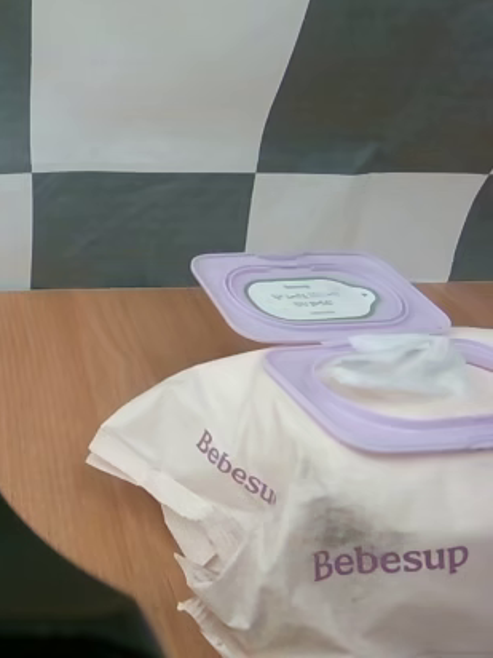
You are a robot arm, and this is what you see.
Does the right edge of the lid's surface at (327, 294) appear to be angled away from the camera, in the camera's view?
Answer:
Yes.
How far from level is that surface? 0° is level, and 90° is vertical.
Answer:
8°.
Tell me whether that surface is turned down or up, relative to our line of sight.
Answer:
Up.
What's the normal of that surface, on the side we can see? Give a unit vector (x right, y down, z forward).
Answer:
[0.28, -0.77, -0.57]
